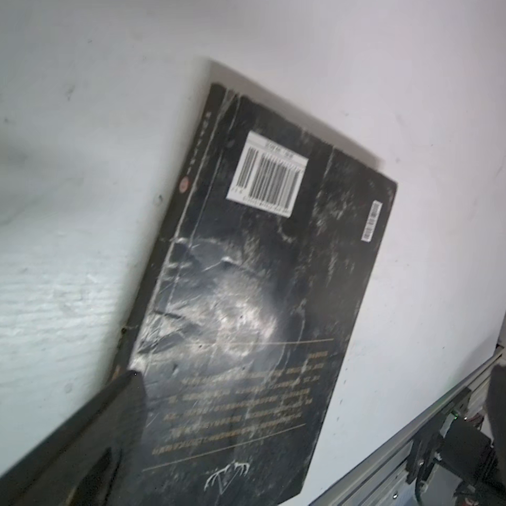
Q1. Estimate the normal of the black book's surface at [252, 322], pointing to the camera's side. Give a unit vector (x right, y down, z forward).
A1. (0.54, 0.34, -0.77)

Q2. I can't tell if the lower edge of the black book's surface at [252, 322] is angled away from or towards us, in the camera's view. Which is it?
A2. Away.

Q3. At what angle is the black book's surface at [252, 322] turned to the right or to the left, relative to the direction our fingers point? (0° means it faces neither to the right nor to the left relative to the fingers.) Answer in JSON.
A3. {"direction": "right", "degrees": 42}

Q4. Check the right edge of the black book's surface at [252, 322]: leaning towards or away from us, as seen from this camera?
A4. Away.

